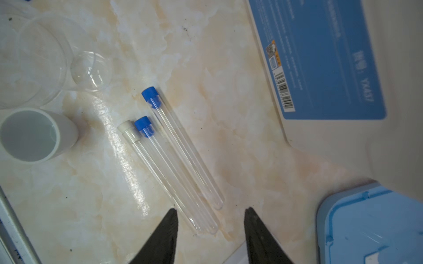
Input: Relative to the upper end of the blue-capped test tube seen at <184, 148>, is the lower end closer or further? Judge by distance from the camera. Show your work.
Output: Ends: lower <222, 207>; upper <146, 89>
Axis, upper to lower (right, down, forward): x=0.53, y=0.83, z=0.17
Result: Further
